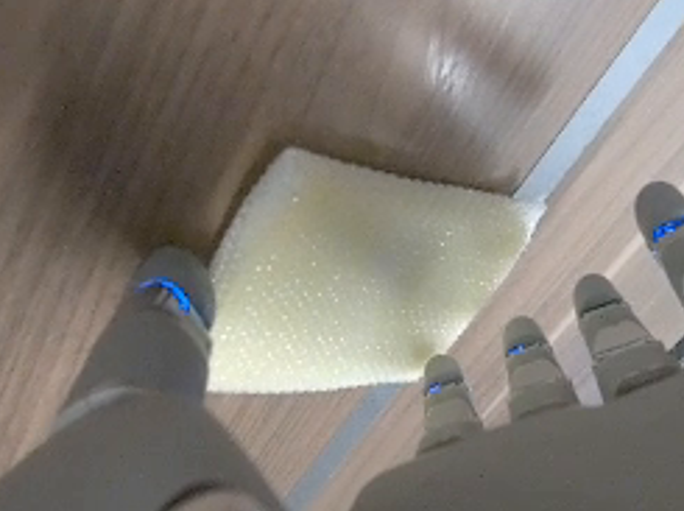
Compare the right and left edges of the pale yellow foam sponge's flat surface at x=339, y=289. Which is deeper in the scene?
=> The right edge
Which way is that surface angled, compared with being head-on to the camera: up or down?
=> Down
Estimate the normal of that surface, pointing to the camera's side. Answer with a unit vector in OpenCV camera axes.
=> (0.45, 0.57, -0.69)
